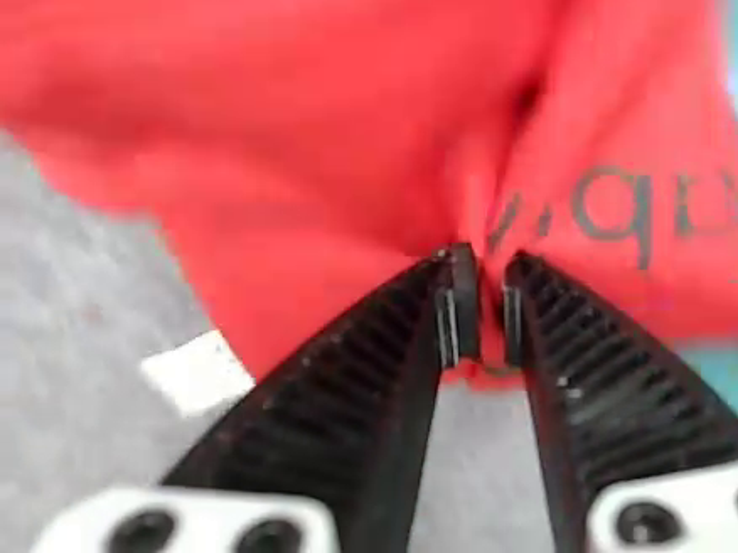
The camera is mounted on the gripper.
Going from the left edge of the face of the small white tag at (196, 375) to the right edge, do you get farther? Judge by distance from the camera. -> no
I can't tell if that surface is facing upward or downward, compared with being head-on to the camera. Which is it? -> downward
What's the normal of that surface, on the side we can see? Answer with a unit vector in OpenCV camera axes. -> x=-0.15, y=0.44, z=-0.88
